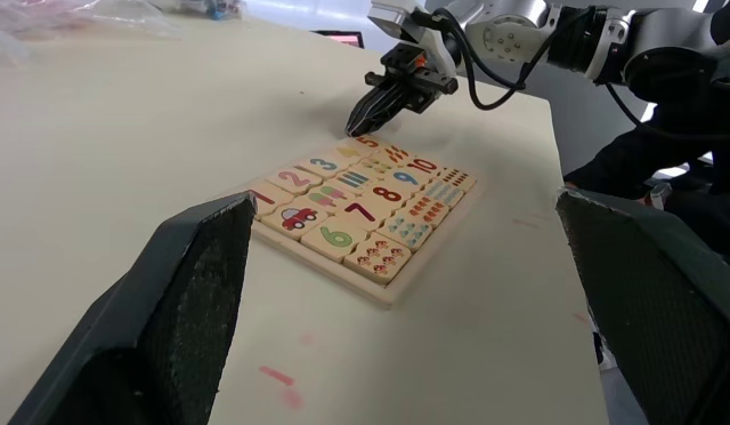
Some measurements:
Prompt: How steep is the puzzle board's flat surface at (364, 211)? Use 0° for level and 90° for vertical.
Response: 0 degrees.

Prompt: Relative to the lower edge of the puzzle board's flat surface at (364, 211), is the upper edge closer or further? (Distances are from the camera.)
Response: Further.

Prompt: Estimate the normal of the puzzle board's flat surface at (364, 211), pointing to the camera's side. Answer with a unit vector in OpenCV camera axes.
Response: [0.22, -0.84, -0.50]

